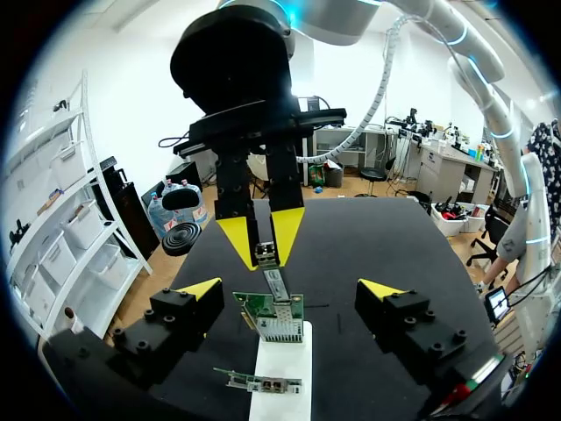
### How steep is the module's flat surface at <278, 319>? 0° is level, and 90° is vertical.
87 degrees

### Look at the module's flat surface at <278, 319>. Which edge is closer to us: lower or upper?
The upper edge

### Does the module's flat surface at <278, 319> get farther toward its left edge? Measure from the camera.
Yes

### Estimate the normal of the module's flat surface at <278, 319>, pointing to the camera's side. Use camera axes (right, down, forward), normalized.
[-0.07, 0.50, -0.86]

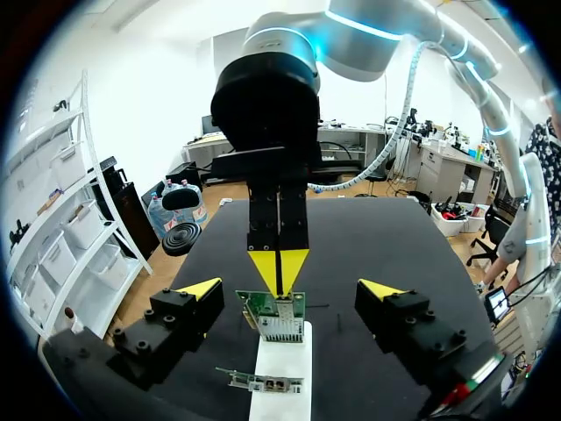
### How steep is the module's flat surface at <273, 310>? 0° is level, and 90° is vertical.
81 degrees

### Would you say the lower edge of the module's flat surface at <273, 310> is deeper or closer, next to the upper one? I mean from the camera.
Deeper

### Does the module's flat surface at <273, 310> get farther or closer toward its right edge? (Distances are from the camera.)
Closer

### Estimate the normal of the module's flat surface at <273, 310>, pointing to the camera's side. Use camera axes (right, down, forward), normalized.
[-0.16, 0.40, -0.90]

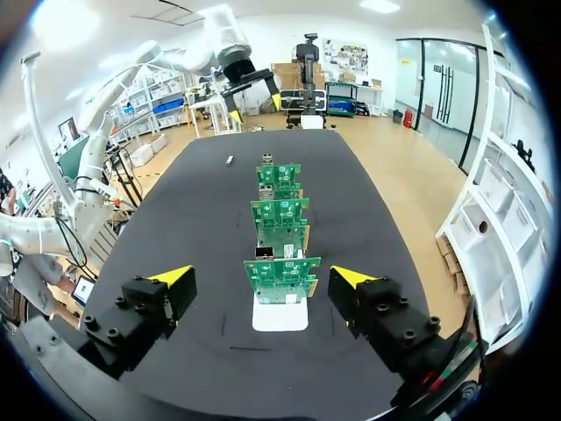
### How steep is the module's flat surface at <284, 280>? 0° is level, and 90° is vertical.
89 degrees

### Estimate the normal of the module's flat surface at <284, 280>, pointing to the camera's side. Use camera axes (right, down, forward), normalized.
[0.01, 0.70, -0.72]

